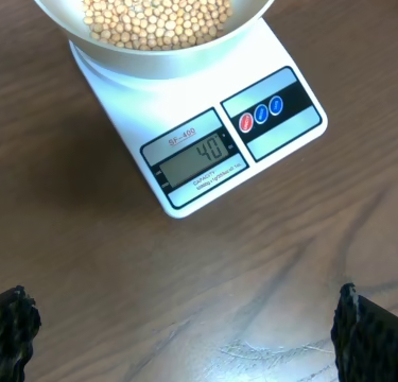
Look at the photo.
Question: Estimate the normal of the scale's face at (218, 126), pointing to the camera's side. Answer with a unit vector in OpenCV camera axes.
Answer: x=0.14, y=-0.09, z=-0.99

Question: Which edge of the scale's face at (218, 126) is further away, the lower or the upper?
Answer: the upper edge

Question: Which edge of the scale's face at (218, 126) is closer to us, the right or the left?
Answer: the left edge

